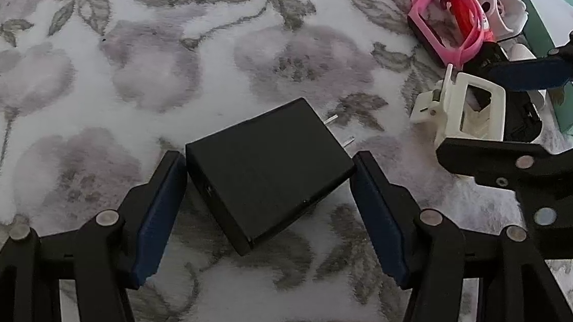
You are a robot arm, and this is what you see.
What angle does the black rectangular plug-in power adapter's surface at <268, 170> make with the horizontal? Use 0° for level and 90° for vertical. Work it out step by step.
Normal (right, down, forward): [0.20, -0.42, -0.88]
Up: [0.21, -0.33, -0.92]
Result: 6 deg
